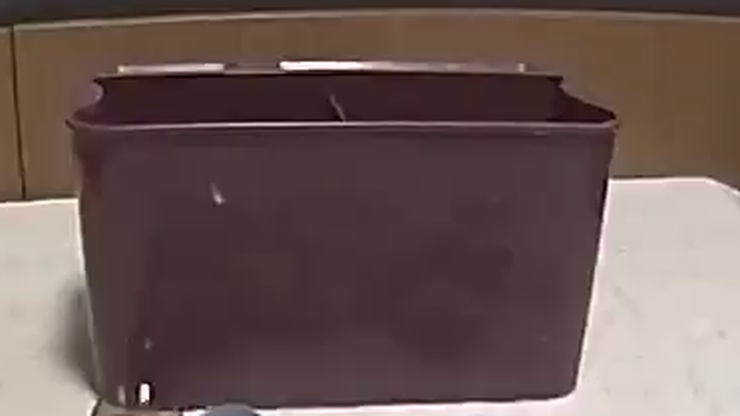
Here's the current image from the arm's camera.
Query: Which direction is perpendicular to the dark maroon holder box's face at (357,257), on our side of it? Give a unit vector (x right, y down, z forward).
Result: (0.15, 0.36, -0.92)
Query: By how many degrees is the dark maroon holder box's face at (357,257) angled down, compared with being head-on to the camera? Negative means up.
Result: 23
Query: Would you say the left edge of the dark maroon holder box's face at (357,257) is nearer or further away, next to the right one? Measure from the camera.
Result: nearer
